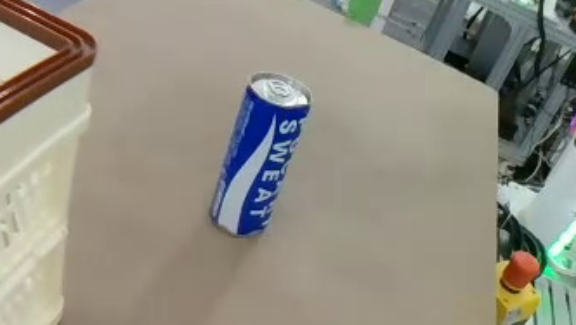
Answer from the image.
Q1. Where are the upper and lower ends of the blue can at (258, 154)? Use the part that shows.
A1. (284, 75) and (233, 234)

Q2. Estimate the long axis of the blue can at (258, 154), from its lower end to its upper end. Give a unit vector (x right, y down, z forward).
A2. [0.29, -0.82, -0.49]

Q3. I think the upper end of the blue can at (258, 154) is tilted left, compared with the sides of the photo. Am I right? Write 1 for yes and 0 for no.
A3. 0

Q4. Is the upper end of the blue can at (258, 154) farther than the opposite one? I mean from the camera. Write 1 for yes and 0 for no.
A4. 0

